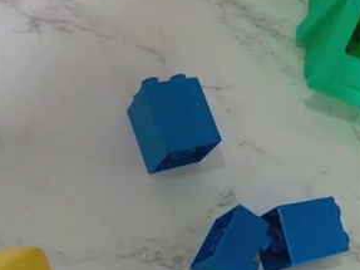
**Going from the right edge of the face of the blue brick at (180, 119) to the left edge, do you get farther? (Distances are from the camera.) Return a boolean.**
false

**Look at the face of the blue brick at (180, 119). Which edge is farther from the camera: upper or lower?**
the upper edge

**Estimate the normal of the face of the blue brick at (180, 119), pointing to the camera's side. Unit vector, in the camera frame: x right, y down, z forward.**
(0.30, -0.40, -0.86)

